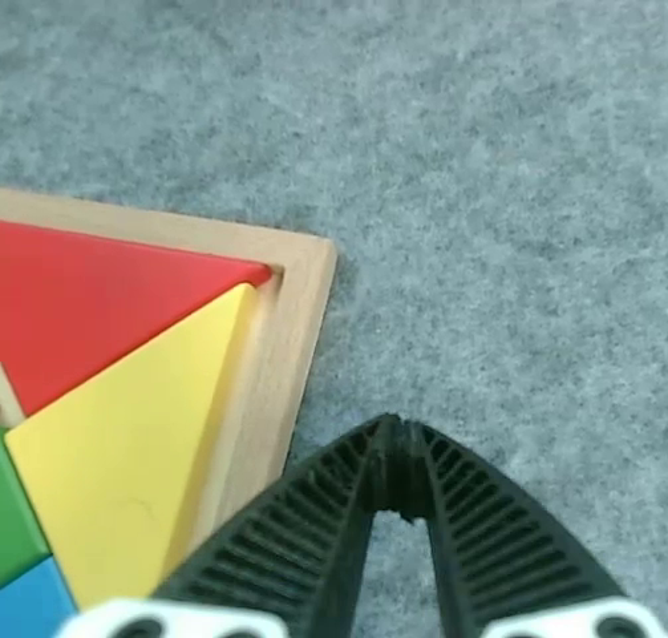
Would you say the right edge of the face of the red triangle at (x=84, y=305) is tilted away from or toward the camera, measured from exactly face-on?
toward
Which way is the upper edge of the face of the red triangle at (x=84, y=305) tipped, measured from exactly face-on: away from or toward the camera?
away
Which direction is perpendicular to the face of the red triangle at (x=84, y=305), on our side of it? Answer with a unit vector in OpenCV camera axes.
[-0.24, -0.29, -0.93]
